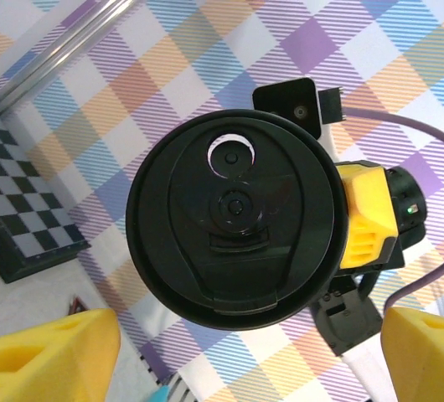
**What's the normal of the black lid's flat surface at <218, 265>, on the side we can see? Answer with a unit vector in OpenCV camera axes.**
(-0.09, -0.09, -0.99)

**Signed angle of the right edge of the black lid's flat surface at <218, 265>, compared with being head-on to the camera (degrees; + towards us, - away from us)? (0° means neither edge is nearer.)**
6

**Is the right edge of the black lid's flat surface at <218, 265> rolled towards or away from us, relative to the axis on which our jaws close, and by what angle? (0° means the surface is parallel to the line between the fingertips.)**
towards us by 1 degree

